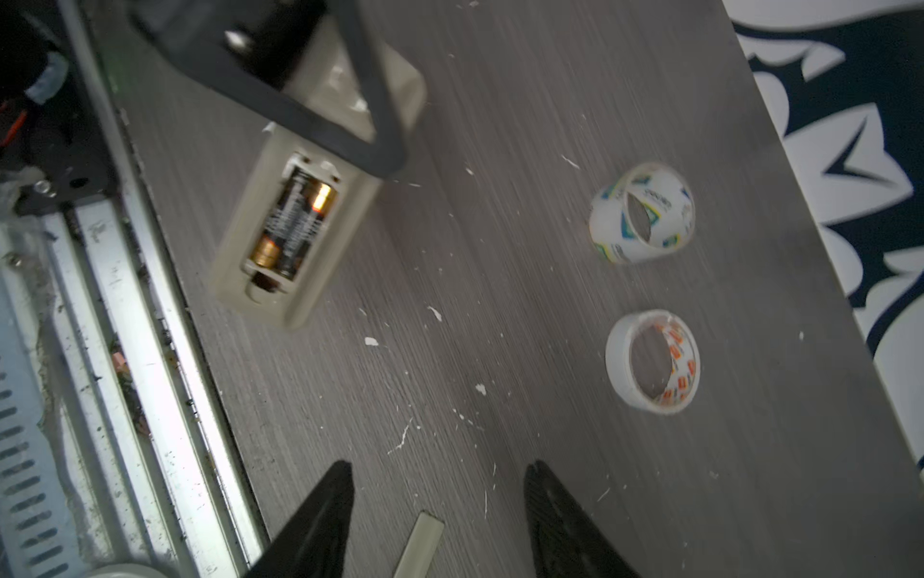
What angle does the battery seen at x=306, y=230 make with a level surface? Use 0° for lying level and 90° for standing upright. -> 25 degrees
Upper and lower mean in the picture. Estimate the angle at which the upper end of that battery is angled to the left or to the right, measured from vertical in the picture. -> 28 degrees to the right
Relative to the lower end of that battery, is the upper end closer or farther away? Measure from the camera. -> Closer
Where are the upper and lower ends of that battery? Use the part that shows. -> x=329, y=185 and x=282, y=275
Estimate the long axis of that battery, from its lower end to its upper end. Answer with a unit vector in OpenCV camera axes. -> [0.56, -0.82, -0.14]
